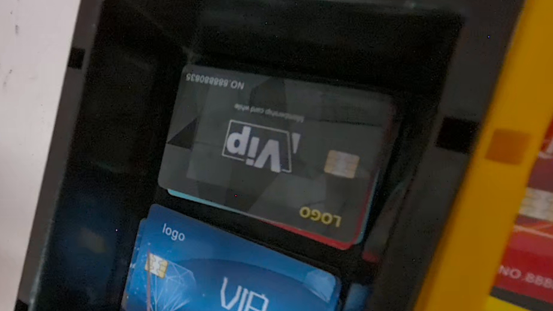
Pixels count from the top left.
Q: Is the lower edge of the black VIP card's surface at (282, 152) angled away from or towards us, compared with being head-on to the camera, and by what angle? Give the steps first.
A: Normal (right, down, forward): x=-0.17, y=-0.07, z=-0.98
Result: 4° towards
